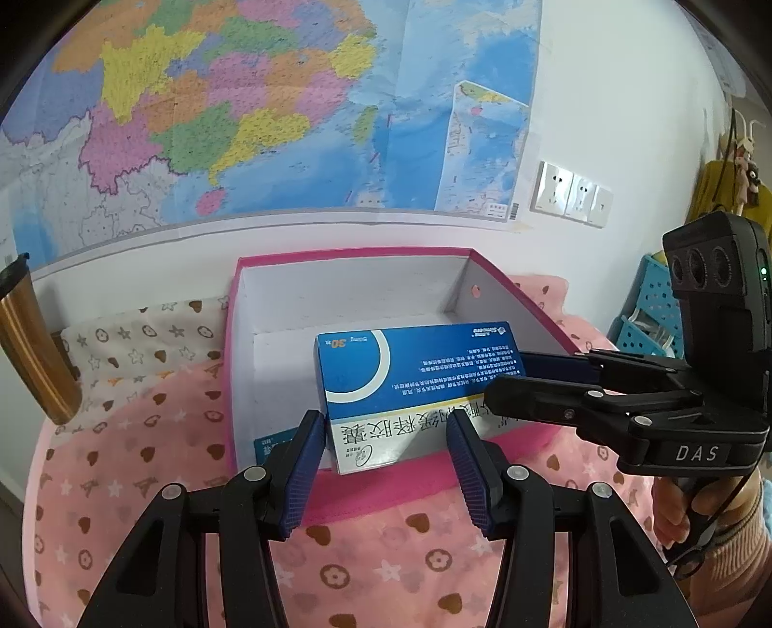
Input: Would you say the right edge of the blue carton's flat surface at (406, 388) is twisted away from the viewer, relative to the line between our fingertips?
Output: yes
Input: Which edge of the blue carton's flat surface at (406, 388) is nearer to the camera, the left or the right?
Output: left
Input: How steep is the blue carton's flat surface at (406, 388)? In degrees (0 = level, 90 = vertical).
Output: 23°
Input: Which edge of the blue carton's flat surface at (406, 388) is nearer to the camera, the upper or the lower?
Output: lower
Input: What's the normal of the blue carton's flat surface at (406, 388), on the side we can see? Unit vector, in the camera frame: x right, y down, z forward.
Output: x=0.25, y=-0.54, z=-0.80
